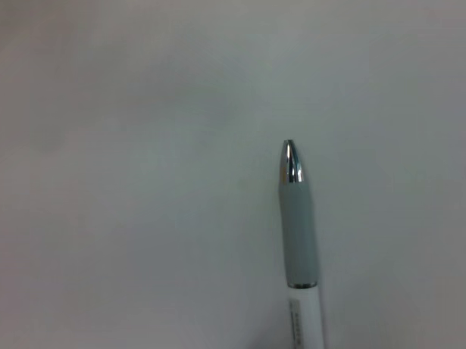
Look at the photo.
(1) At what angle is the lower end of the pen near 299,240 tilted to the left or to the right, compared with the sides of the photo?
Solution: 5° to the right
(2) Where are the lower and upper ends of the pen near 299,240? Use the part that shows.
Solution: 309,348 and 290,140
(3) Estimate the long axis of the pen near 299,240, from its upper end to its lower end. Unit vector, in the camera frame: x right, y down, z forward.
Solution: (0.08, 1.00, 0.00)
